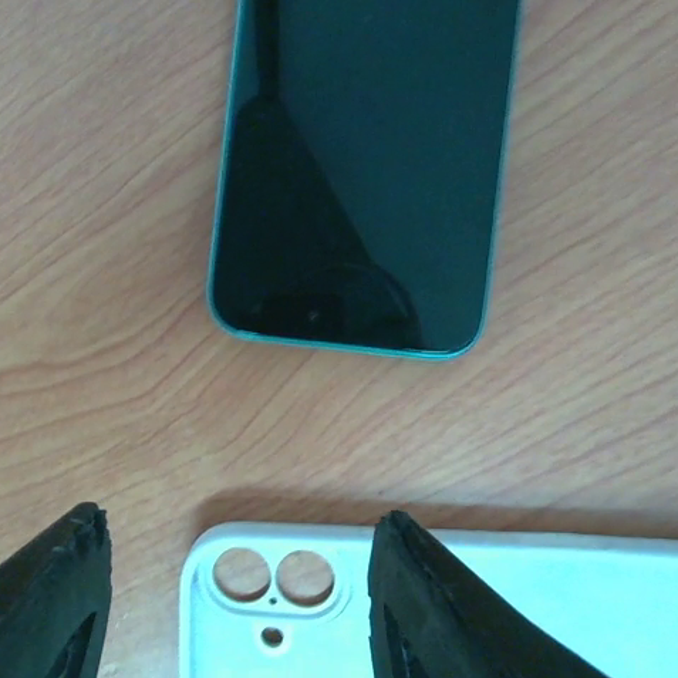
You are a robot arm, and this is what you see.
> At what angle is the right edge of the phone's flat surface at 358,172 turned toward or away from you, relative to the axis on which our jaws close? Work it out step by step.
Normal (right, down, forward): x=0.07, y=0.02, z=-1.00
Line between the fingertips: x=0.99, y=-0.01, z=0.16
Result: Toward by 5°
